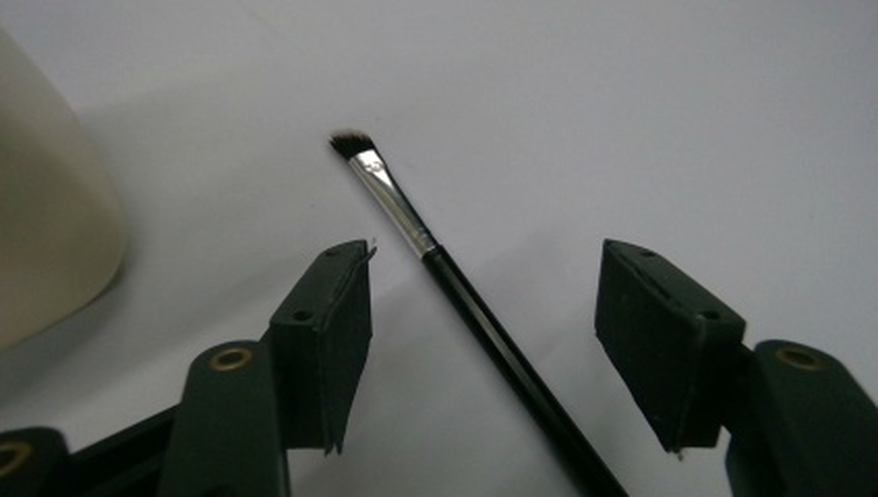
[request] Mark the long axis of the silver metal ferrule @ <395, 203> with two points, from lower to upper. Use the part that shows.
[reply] <429, 252> and <360, 152>
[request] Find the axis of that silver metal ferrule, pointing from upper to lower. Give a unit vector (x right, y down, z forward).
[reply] x=0.54, y=0.75, z=-0.39
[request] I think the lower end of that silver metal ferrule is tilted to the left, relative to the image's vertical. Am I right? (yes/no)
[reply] No.
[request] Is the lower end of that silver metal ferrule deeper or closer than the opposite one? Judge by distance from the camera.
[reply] Closer.
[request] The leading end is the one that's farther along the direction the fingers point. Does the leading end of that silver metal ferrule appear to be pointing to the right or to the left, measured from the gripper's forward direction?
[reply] Left.
